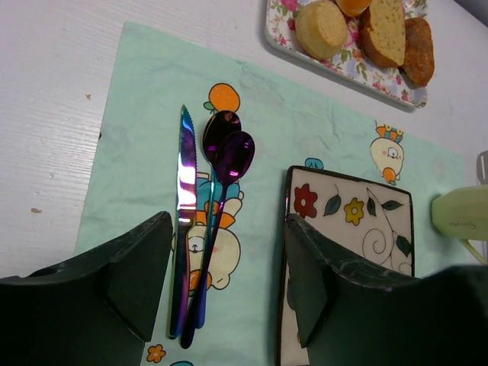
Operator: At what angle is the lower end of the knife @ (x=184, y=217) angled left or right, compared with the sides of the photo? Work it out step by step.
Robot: Ends: lower (x=178, y=338); upper (x=190, y=106)
Result: left by 3°
